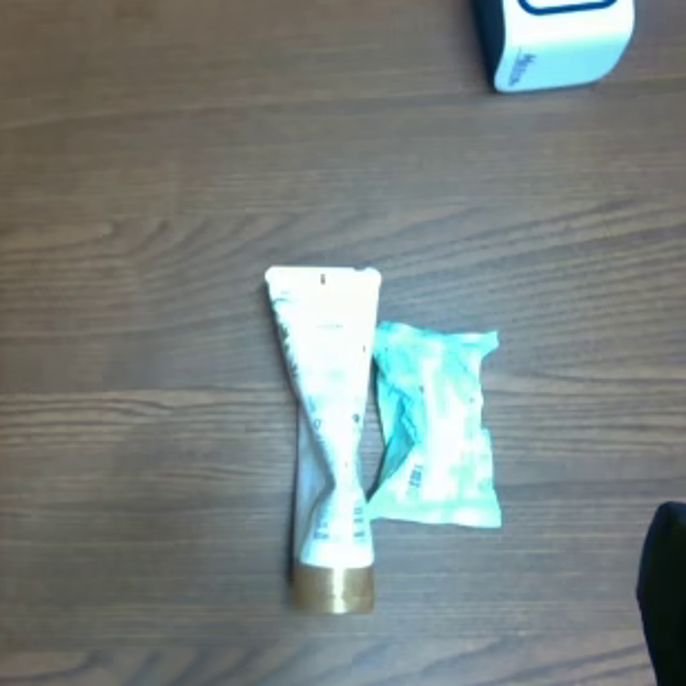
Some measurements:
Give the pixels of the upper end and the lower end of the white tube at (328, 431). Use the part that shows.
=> (322, 266) and (334, 611)
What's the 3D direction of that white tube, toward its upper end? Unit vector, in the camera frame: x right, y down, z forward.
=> (-0.04, -0.96, 0.26)
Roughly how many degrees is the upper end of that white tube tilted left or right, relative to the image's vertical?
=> 2 deg left
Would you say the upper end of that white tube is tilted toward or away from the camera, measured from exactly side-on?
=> away
